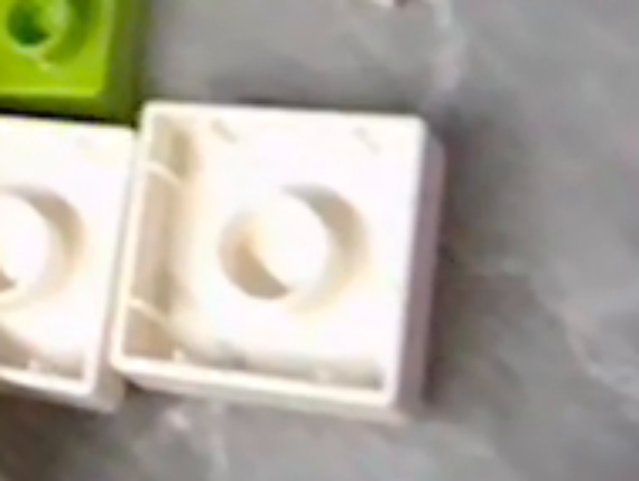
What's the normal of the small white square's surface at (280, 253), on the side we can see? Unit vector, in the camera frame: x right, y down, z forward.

[-0.30, -0.22, -0.93]

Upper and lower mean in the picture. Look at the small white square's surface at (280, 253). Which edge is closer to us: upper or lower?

Lower.

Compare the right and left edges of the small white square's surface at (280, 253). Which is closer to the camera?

Right.

